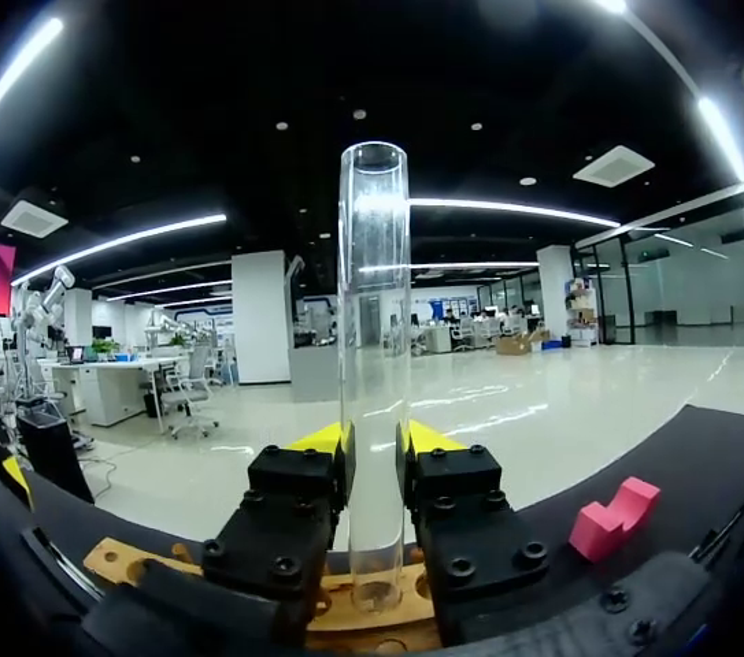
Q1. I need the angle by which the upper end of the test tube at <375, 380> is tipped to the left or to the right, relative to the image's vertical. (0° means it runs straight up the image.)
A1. 0°

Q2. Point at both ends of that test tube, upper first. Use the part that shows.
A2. <376, 142> and <379, 612>

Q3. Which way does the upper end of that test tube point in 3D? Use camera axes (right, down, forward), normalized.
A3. x=0.00, y=-1.00, z=0.03

